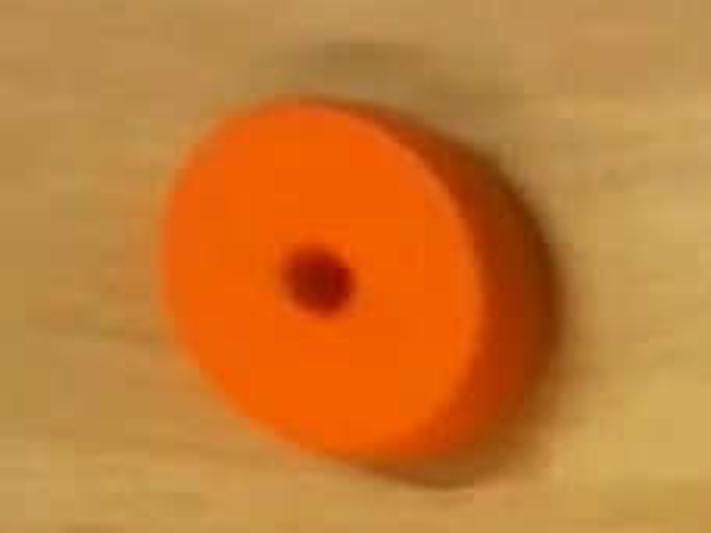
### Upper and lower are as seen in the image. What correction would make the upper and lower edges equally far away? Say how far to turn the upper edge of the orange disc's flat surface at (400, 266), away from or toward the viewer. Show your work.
Normal (right, down, forward): (-0.60, -0.01, -0.80)
Result: turn it toward the viewer by 1 degree

